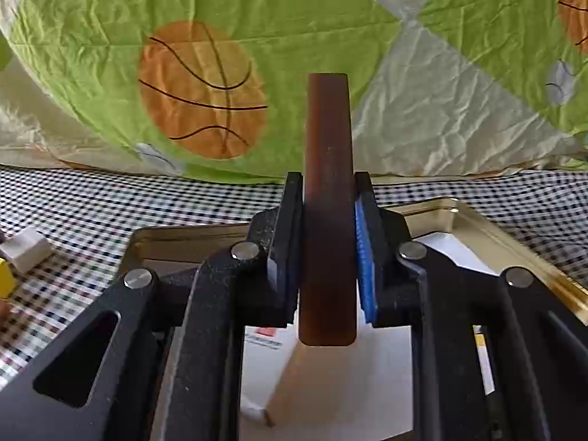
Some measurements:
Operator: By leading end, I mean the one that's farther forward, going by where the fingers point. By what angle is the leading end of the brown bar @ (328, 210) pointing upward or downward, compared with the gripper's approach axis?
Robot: 39 degrees upward.
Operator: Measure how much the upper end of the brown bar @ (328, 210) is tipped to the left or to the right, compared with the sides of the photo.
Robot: 0 degrees.
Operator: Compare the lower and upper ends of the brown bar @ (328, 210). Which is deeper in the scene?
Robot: The upper end.
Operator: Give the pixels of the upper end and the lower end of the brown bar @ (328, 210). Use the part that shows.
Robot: (329, 73) and (328, 345)
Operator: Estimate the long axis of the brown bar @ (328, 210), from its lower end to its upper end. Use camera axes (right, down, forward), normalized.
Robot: [0.05, -0.96, 0.26]
